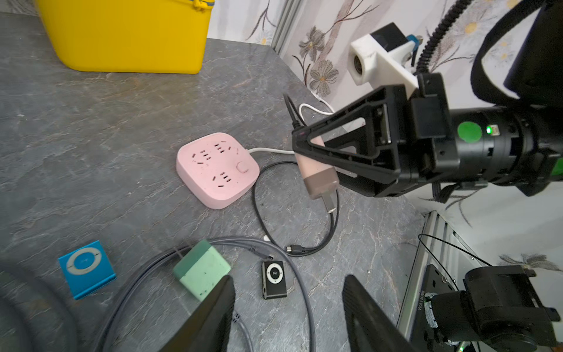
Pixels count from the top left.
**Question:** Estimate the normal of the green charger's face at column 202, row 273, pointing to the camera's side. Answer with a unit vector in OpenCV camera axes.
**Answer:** [0.35, -0.42, -0.84]

